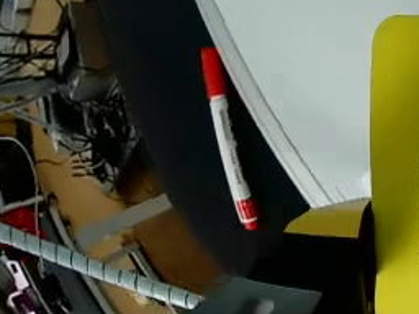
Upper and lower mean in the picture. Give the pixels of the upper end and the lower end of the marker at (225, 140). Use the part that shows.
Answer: (210, 47) and (252, 230)
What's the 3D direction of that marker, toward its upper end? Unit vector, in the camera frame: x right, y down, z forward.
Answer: (-0.23, -0.97, -0.12)
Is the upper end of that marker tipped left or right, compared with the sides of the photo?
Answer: Left
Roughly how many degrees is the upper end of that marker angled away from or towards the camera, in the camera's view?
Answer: 5° towards the camera
